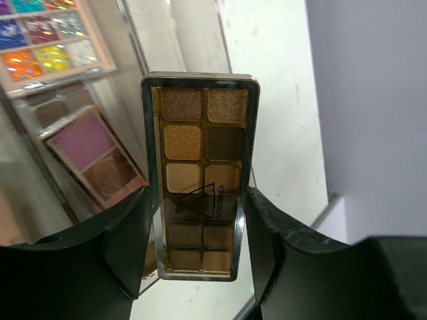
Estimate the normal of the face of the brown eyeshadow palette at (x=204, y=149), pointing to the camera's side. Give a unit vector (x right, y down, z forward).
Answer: (0.04, 0.46, -0.89)
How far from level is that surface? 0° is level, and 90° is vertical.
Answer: 42 degrees
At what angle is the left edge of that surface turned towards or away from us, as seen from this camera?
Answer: 0 degrees
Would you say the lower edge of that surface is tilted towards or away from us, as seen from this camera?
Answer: away
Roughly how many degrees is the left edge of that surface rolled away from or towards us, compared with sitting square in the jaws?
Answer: 2 degrees towards
